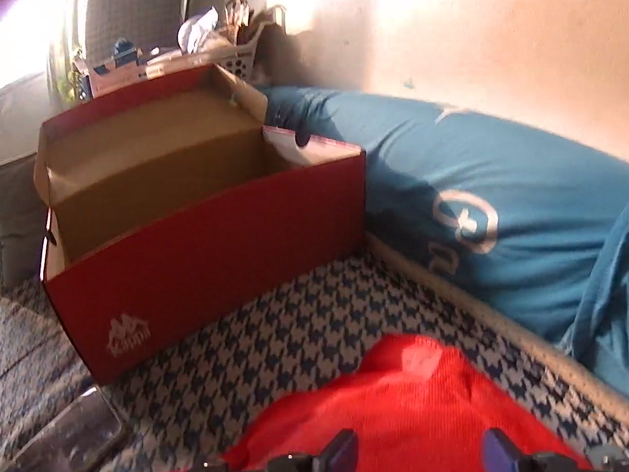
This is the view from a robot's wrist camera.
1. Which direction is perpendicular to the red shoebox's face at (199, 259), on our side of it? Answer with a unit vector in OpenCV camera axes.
x=0.58, y=0.36, z=-0.73
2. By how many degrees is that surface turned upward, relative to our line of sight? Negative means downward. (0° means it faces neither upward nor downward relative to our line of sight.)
-24
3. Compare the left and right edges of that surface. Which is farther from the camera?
Right
